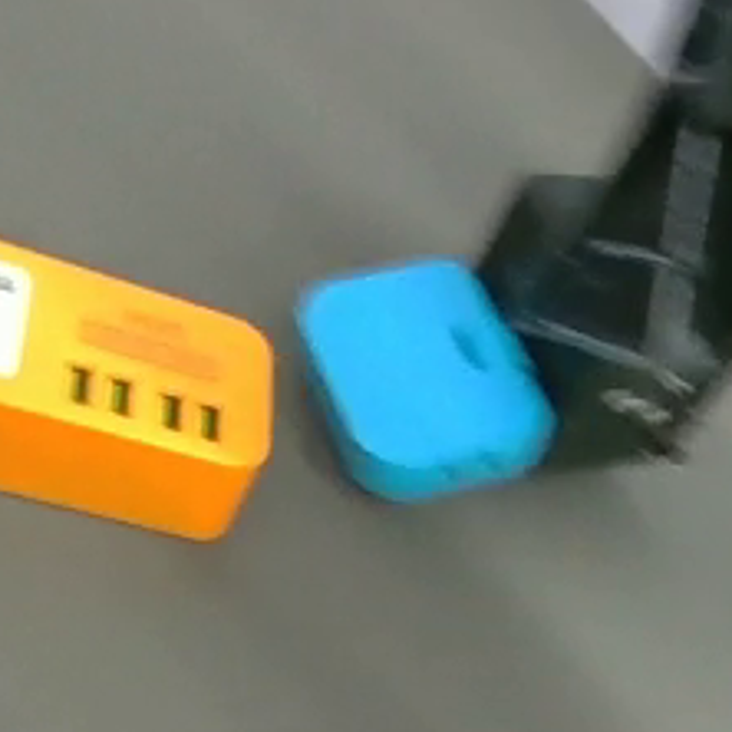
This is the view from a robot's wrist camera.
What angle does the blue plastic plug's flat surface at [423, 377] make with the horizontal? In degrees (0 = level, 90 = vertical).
16 deg
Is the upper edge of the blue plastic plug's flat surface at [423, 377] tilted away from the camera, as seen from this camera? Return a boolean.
true
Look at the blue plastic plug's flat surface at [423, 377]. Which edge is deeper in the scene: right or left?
right
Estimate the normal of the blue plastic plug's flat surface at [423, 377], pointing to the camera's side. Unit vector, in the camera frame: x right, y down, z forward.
(0.16, -0.60, -0.78)
